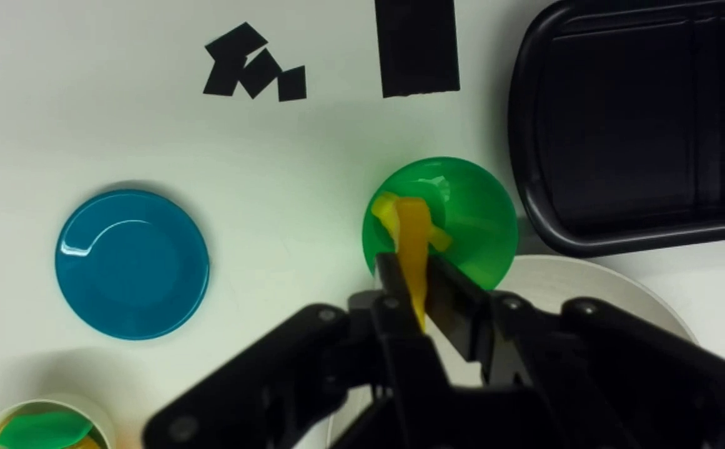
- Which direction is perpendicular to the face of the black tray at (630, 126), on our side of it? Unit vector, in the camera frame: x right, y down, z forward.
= [0.07, 0.11, -0.99]
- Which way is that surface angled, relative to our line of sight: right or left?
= Right.
